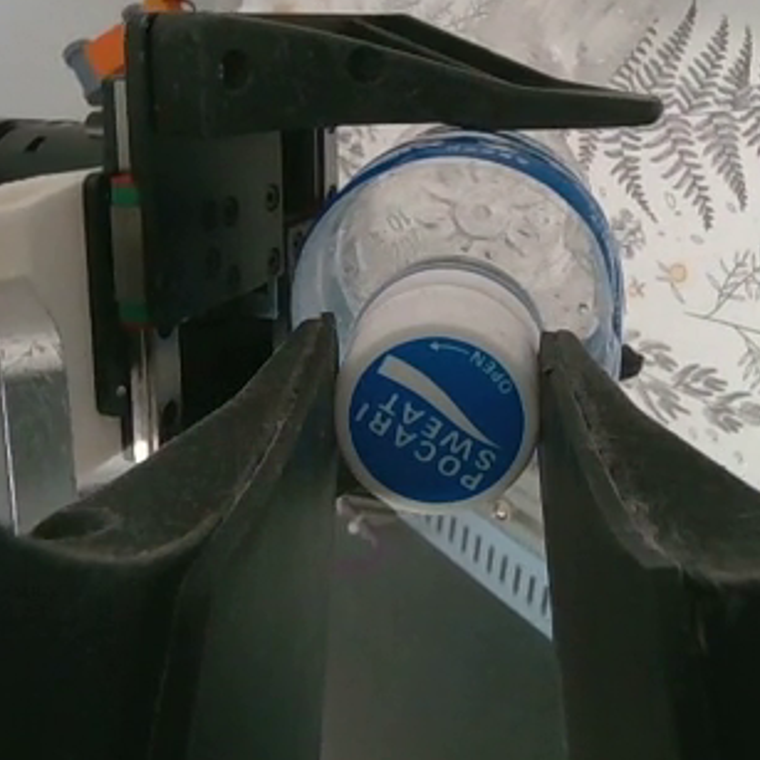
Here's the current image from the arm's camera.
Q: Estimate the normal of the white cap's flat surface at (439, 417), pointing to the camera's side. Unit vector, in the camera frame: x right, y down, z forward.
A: [-0.12, 0.36, -0.92]
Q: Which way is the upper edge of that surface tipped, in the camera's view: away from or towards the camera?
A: towards
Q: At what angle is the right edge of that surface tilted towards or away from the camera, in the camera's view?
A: towards by 4 degrees
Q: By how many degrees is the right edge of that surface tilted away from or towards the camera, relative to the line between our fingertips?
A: towards by 2 degrees
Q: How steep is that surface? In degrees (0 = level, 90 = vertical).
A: 46 degrees
